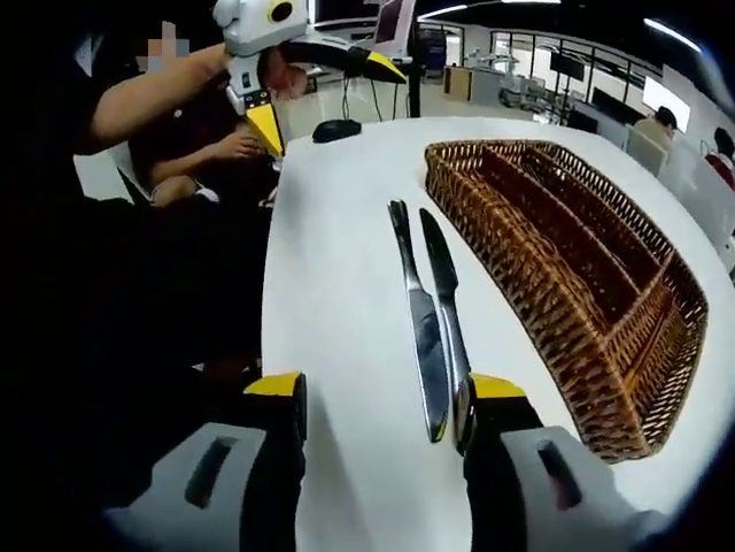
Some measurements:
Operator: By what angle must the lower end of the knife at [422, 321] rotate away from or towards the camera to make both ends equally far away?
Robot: Turn it away from the camera by 36°
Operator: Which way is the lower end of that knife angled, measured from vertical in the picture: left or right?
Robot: Right
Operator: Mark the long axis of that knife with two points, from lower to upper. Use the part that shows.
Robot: [444, 440] and [395, 200]
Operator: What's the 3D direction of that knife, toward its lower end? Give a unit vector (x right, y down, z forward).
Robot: [0.05, 0.77, -0.64]
